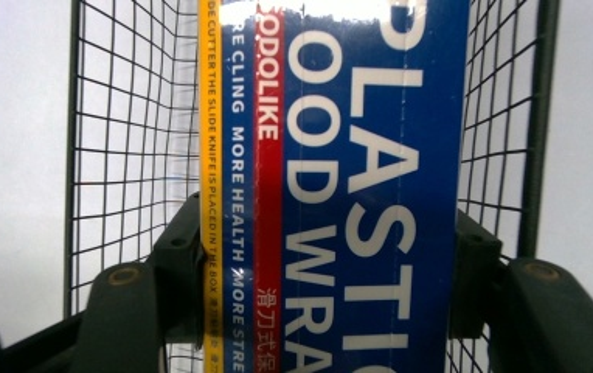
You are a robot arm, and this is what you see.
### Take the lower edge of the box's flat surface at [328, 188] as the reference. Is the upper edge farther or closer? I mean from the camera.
closer

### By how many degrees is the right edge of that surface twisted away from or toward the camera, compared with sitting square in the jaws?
2 degrees toward the camera

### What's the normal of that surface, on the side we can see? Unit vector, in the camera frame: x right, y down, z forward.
x=0.00, y=0.16, z=-0.99

